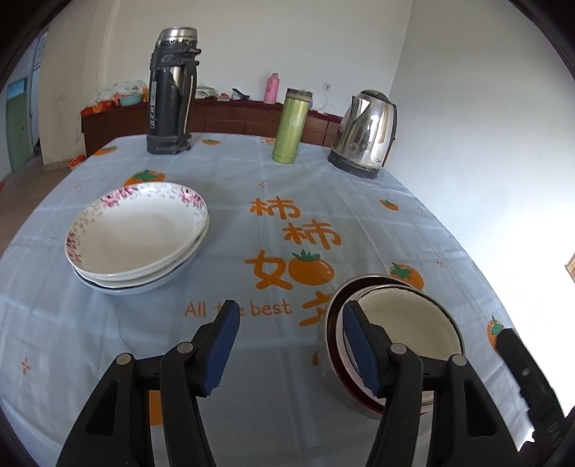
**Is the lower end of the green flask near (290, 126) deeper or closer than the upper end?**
Deeper

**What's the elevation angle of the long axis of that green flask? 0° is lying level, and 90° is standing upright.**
89 deg

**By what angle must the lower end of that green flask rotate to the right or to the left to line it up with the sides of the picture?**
Turn it right by 14 deg

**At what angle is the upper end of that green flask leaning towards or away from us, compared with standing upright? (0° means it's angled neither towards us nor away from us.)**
Away by 1 deg

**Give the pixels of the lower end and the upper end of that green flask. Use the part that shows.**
(282, 163) and (300, 89)

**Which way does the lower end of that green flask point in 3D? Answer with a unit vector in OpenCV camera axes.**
[-0.21, 0.78, 0.59]

